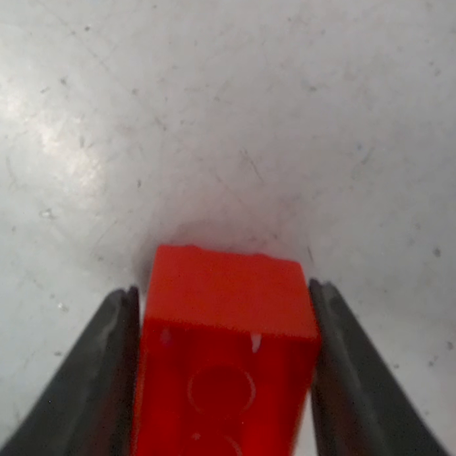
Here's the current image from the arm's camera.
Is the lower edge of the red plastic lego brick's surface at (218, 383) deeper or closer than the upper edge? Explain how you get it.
Normal (right, down, forward): (0.04, 0.54, -0.84)
Result: deeper

